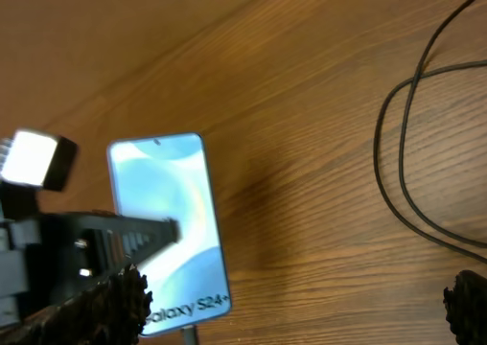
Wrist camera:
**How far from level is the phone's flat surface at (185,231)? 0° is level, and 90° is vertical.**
38°.

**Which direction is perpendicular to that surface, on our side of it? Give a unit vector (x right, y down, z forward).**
x=0.06, y=-0.10, z=-0.99

